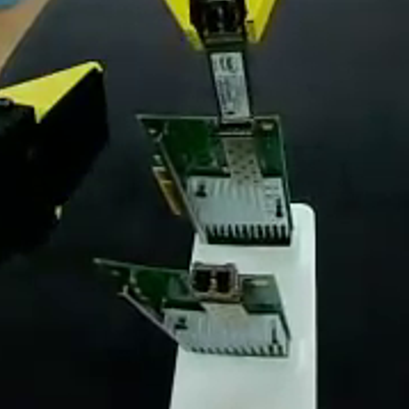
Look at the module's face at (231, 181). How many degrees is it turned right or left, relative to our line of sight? 4° left.
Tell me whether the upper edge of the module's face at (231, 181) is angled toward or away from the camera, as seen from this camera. Toward.
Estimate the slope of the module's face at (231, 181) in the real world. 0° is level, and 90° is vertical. 87°.
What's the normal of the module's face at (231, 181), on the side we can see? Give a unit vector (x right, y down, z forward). [-0.08, 0.85, -0.52]
